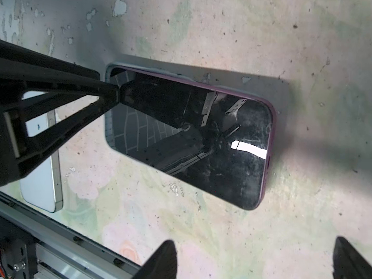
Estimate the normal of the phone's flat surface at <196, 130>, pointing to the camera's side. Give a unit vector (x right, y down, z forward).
x=-0.63, y=0.20, z=-0.75
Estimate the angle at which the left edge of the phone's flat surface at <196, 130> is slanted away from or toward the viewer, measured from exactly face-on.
37 deg away from the viewer
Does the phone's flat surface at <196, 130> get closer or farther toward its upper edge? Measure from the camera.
closer
